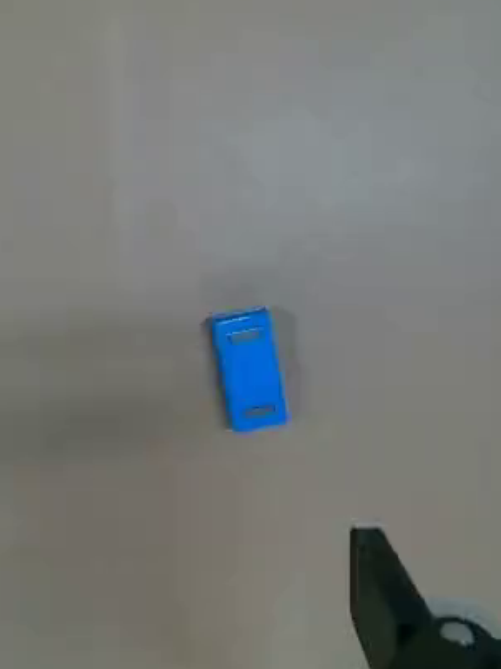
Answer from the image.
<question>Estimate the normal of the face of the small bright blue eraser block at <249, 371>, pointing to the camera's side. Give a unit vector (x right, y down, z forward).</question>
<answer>x=0.13, y=0.16, z=-0.98</answer>
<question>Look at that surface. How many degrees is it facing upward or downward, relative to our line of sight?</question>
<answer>down by 13°</answer>
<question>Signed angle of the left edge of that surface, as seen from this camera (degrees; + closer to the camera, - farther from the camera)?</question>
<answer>7</answer>
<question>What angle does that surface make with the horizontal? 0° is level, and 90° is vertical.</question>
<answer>3°</answer>
